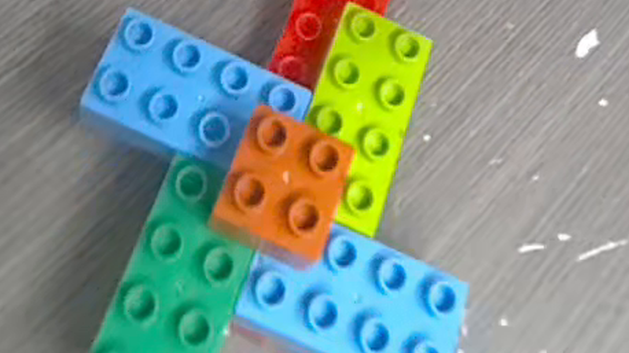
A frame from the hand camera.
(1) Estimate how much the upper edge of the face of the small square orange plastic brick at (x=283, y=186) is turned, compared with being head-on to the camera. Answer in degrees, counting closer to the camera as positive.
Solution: -12
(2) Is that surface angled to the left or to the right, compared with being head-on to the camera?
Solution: To the right.
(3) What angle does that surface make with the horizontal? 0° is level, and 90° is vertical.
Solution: 2 degrees.
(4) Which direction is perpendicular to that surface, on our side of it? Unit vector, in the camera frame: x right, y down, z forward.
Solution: (0.18, -0.21, -0.96)
